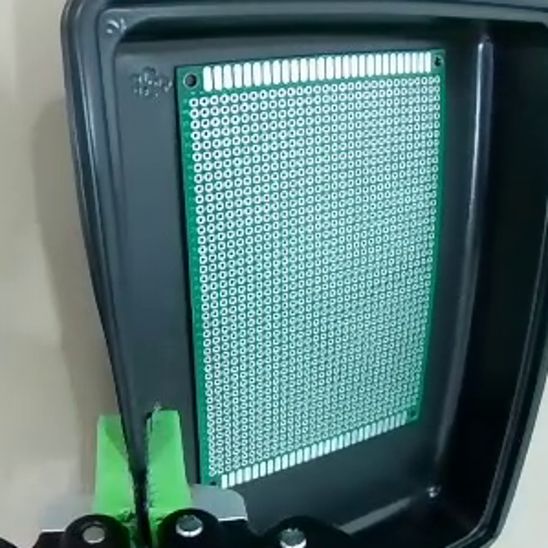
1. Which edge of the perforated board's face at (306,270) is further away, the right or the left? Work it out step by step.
Normal (right, down, forward): x=0.45, y=0.34, z=-0.83
Result: Right
